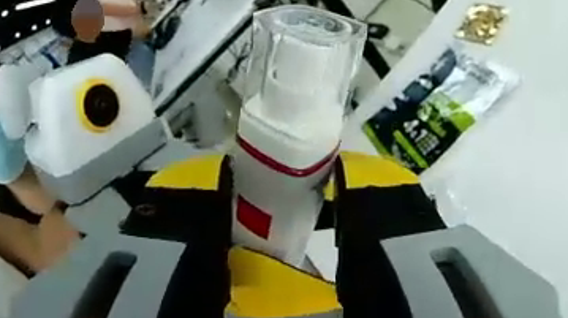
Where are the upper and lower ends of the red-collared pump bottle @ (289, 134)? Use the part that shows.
(310, 7) and (265, 259)
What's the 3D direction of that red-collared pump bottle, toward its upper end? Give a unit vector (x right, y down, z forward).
[0.14, -0.79, -0.60]
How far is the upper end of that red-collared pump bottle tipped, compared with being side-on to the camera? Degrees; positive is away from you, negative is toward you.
-39
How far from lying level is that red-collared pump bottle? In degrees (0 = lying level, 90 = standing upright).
45 degrees
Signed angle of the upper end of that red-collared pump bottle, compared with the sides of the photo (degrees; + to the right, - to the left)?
10
